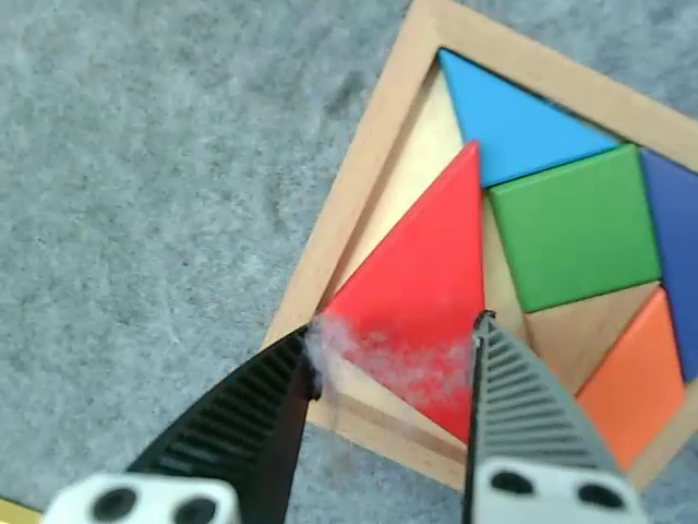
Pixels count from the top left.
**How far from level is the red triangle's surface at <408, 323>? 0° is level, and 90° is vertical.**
9 degrees

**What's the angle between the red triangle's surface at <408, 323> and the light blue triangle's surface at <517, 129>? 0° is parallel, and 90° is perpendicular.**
8 degrees

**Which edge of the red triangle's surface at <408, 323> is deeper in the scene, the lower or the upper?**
lower

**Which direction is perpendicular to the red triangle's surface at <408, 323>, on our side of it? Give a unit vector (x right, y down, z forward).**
[-0.06, 0.15, -0.99]

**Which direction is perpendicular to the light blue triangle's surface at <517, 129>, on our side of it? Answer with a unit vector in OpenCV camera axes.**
[-0.11, 0.27, -0.96]

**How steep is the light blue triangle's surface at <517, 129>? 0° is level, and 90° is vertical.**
1 degree

